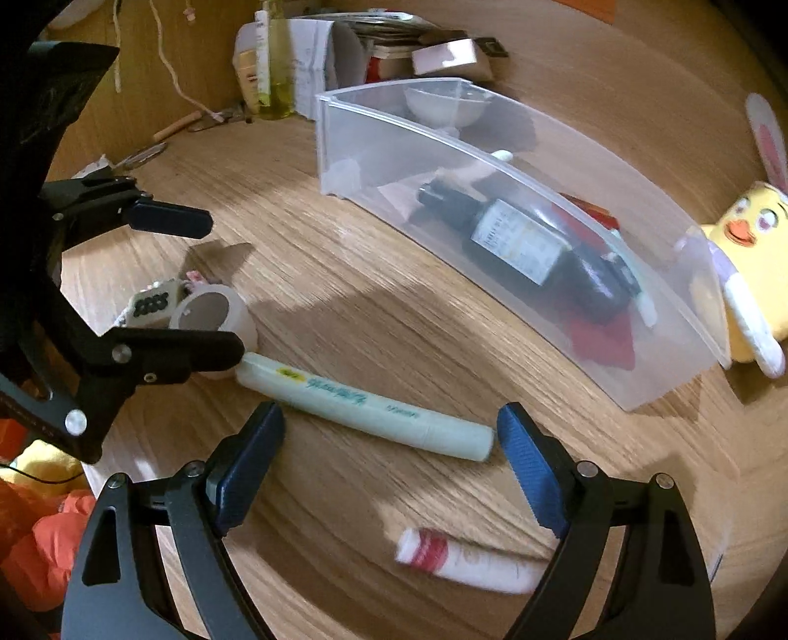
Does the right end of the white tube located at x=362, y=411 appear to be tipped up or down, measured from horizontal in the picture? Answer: Down
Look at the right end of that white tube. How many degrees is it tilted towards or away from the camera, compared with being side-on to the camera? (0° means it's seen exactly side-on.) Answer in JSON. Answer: {"direction": "towards", "degrees": 8}
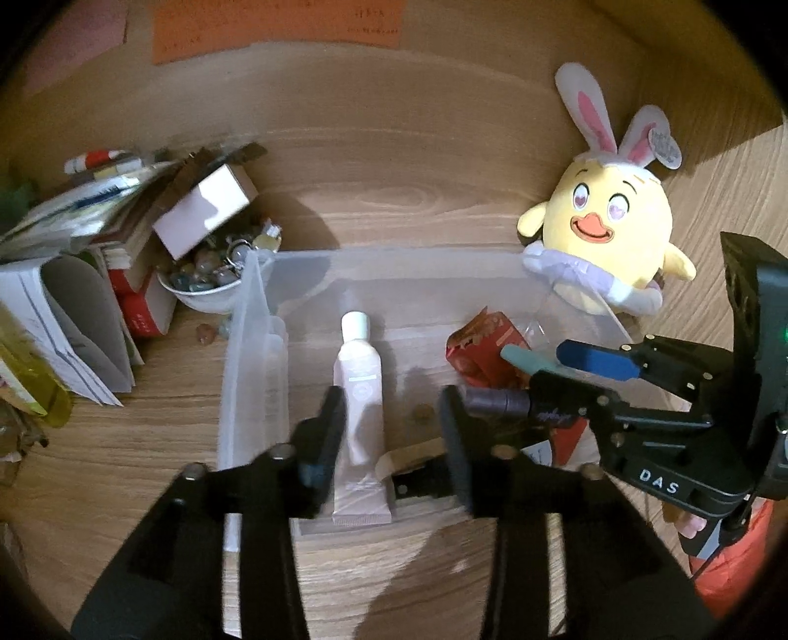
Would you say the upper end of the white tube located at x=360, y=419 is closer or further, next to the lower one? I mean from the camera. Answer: Further
